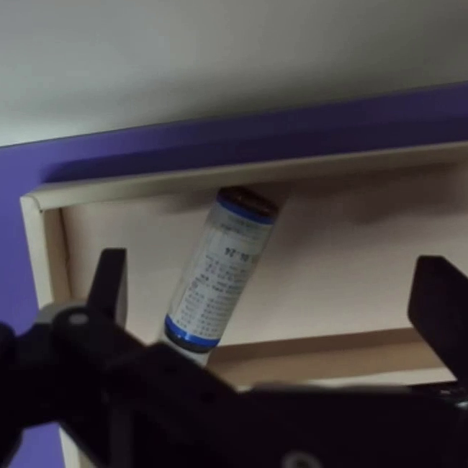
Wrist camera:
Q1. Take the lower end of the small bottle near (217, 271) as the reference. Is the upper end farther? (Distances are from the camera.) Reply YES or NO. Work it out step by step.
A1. Ends: upper (253, 191); lower (179, 354)
Axis, lower to upper (right, down, forward): x=0.40, y=-0.88, z=-0.25
Result: NO

